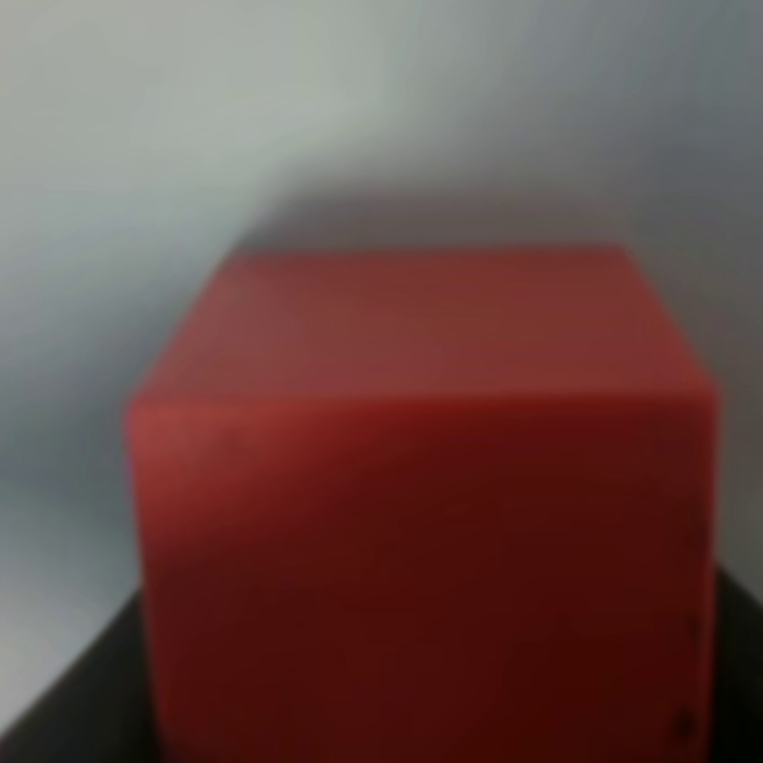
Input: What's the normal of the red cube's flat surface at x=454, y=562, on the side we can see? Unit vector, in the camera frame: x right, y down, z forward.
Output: x=-0.02, y=0.39, z=-0.92
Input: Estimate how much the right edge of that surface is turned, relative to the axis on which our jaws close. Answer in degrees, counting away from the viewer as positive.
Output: -3
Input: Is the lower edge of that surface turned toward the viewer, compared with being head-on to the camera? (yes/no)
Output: no
